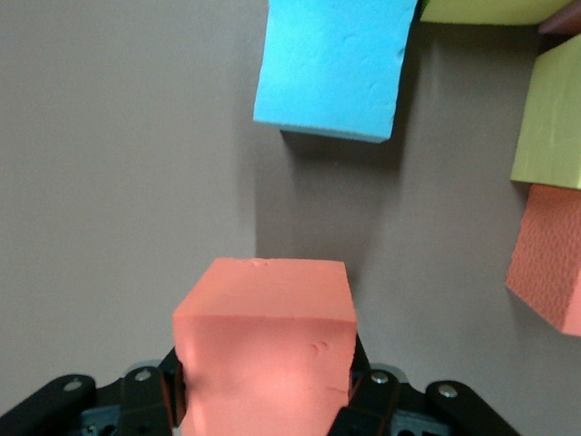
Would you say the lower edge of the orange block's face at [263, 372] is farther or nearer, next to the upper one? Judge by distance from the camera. farther
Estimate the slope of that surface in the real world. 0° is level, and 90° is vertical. 8 degrees
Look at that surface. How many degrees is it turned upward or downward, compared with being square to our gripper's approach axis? downward by 7 degrees
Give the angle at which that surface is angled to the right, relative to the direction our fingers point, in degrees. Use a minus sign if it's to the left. -1
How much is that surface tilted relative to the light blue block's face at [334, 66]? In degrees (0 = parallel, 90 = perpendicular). 8 degrees
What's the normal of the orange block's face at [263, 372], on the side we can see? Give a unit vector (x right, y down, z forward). (-0.03, 0.20, -0.98)
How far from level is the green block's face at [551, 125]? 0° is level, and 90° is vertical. 90 degrees
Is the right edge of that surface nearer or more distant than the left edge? nearer
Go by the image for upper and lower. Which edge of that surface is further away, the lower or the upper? the upper edge
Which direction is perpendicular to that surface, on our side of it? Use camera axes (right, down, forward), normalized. (-0.98, -0.13, 0.14)
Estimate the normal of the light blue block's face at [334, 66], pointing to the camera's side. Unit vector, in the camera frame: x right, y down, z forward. (-0.10, 0.08, -0.99)
